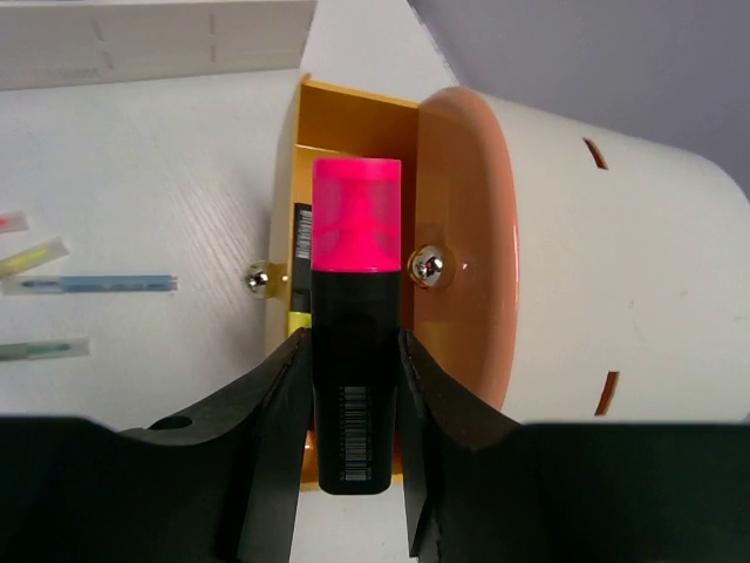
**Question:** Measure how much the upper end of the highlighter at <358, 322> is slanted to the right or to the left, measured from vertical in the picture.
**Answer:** right by 1 degree

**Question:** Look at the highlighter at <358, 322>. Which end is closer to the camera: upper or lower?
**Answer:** upper

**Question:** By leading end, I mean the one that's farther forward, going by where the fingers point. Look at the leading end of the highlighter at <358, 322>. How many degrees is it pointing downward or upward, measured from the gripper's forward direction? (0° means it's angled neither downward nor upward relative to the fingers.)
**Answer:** up by 46 degrees

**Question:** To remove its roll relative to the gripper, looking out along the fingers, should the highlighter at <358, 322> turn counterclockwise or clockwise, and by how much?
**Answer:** turn it CCW by 1 degree

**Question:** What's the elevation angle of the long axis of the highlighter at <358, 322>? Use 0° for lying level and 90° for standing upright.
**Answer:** 16 degrees

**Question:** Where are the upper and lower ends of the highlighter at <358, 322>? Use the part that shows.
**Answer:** <361, 158> and <355, 494>

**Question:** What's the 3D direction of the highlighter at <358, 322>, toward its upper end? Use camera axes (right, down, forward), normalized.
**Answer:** [0.02, -0.99, -0.10]

